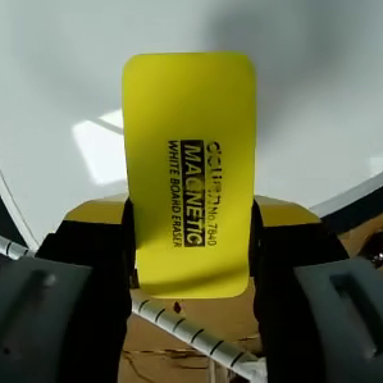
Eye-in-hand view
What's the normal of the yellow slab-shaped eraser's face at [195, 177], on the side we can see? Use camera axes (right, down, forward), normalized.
x=0.00, y=0.35, z=-0.94
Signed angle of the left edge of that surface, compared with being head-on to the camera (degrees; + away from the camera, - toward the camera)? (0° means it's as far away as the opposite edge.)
-1
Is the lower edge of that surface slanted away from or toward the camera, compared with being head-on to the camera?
away from the camera
